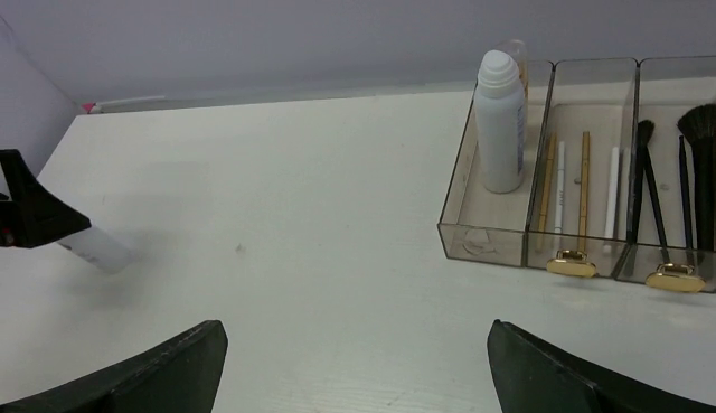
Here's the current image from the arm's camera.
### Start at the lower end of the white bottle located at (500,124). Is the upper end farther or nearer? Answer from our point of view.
Nearer.

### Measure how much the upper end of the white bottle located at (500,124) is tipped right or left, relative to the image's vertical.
1° left.

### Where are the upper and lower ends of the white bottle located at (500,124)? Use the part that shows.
(499,49) and (501,193)

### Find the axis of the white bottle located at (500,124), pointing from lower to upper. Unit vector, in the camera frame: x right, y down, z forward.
[-0.27, -0.62, -0.74]

